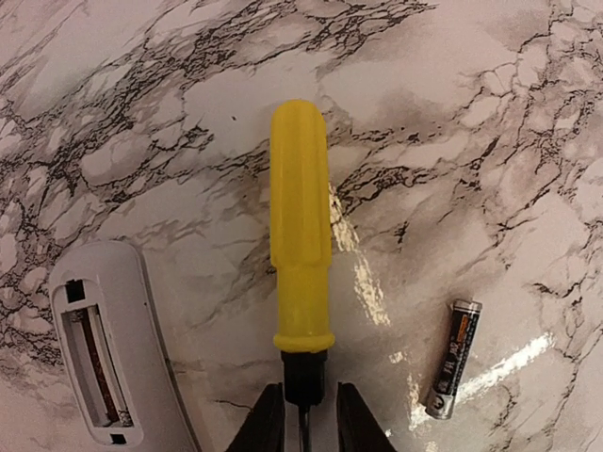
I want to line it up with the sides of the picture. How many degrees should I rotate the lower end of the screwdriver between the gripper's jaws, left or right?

turn it 2 degrees left

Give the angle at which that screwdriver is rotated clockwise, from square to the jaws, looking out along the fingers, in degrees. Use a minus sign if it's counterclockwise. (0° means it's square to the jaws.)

-1

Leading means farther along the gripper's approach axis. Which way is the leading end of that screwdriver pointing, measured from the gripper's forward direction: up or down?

up

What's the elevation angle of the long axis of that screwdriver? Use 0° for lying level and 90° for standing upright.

1 degree

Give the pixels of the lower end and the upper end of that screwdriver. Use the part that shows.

(307, 451) and (297, 100)

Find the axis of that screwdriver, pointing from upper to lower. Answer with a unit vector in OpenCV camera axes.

[0.03, 0.99, -0.13]

